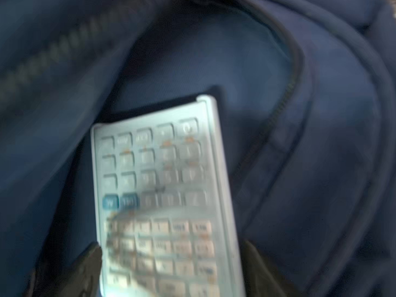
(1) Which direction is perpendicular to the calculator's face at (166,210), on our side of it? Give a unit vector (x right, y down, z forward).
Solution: x=-0.18, y=0.01, z=-0.98
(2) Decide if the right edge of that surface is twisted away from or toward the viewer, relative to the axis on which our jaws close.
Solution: Toward.
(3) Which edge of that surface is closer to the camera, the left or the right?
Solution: Right.
